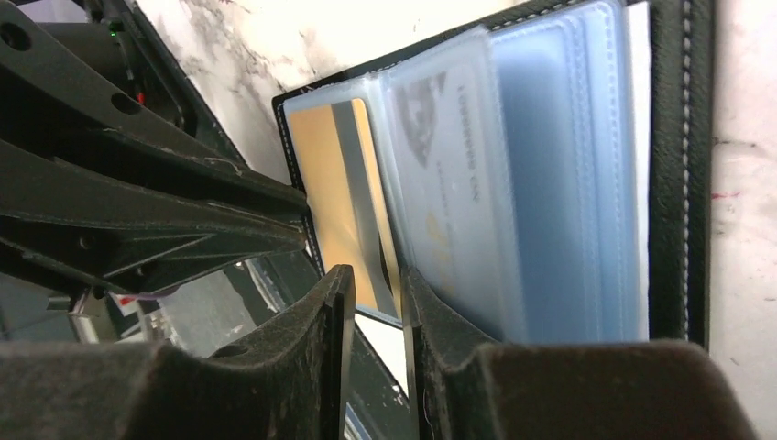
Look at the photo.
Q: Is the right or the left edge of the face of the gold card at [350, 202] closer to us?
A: the right edge
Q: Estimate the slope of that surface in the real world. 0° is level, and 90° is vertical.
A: 1 deg
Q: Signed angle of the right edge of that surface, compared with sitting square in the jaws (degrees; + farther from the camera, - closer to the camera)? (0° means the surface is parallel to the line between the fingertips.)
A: -46
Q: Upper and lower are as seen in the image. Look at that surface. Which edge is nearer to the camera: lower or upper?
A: the upper edge
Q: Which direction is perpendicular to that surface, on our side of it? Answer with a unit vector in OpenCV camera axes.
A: x=-0.73, y=0.31, z=-0.61
